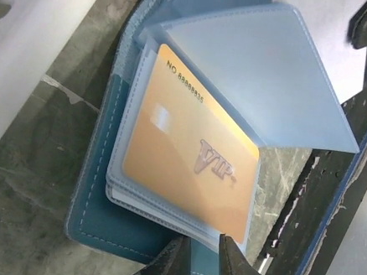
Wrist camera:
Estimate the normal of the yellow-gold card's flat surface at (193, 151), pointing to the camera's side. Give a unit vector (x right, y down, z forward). x=0.77, y=-0.08, z=-0.64
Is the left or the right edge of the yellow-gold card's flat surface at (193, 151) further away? The right edge.
